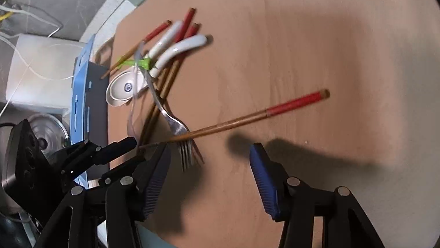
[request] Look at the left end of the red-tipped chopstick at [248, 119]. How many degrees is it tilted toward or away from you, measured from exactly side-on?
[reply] away from me by 30 deg
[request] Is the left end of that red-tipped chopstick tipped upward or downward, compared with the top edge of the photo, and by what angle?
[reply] downward by 17 deg
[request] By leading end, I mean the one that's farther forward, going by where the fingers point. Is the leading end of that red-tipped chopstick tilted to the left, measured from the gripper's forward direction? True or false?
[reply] true
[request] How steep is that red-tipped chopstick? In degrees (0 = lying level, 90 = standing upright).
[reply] 0 deg
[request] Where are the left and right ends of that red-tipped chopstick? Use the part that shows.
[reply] [164, 142] and [329, 92]
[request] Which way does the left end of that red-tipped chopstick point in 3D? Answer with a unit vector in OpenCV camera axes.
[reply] (-0.81, 0.24, 0.53)
